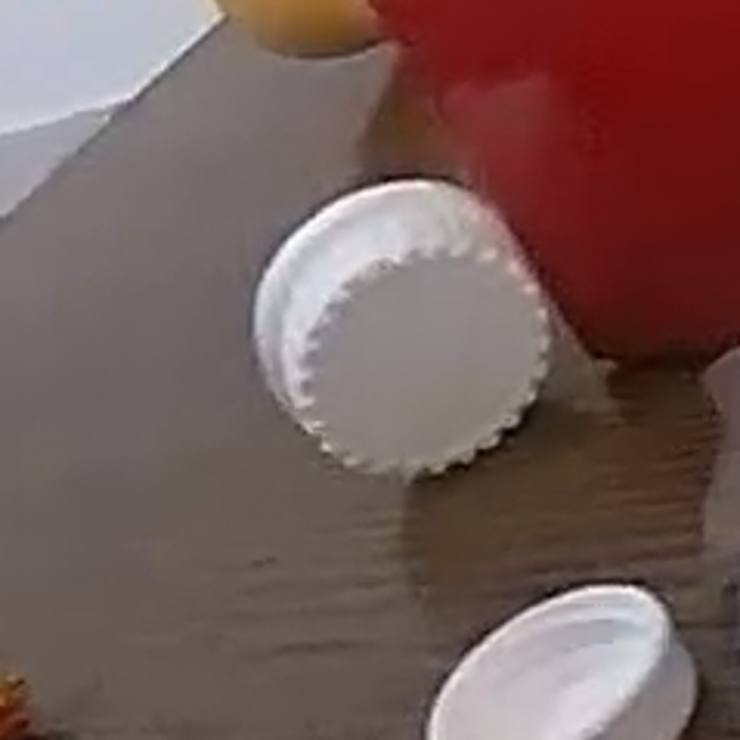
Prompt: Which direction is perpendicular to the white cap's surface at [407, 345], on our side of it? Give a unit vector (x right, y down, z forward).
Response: [0.24, 0.45, -0.86]

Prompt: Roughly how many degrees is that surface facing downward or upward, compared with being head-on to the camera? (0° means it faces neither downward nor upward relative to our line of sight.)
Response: down by 27 degrees

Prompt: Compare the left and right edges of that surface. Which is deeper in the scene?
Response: right

